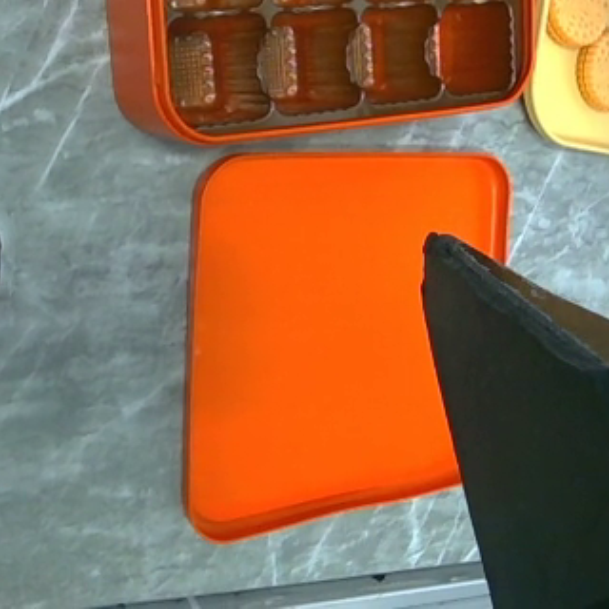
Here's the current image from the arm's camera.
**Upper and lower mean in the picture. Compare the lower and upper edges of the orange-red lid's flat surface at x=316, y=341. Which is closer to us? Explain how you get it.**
Normal (right, down, forward): x=0.50, y=0.26, z=-0.82
Result: the upper edge

